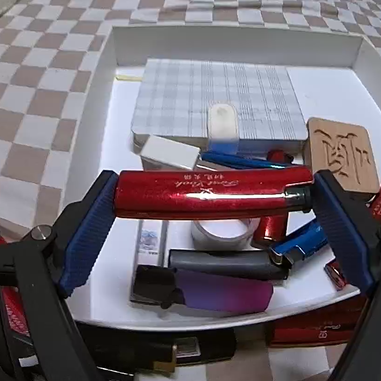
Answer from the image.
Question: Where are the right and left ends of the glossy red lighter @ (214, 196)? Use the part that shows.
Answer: (313, 188) and (114, 196)

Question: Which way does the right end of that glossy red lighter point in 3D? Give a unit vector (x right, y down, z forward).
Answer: x=1.00, y=-0.03, z=-0.01

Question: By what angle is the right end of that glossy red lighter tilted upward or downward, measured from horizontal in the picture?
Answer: 2 deg up

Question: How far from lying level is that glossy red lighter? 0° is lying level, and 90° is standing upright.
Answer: 4 deg

